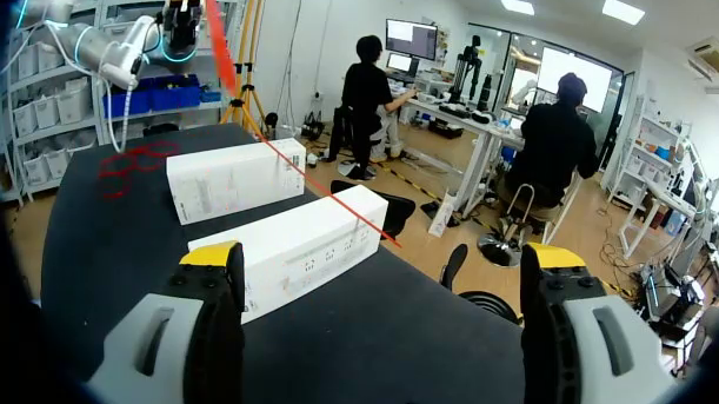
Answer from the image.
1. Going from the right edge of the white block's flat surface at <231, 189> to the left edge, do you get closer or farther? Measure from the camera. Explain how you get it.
Normal (right, down, forward): x=0.65, y=0.51, z=-0.56
Result: Closer.
